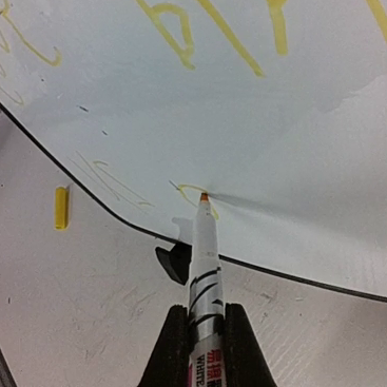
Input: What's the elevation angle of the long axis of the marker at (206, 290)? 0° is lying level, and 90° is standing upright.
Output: 29 deg
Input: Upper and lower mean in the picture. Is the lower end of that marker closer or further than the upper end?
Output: Closer
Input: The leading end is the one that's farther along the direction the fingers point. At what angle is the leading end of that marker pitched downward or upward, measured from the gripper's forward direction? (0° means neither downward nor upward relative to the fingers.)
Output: 2 deg downward
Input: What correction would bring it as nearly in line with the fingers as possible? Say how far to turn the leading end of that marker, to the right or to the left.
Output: Turn it 1 deg to the right
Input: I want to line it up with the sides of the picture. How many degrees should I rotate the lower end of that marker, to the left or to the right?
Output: Turn it 1 deg to the left
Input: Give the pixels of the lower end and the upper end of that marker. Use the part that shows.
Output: (208, 386) and (204, 193)
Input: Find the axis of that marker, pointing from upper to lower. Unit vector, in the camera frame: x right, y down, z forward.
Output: x=-0.01, y=0.55, z=-0.83
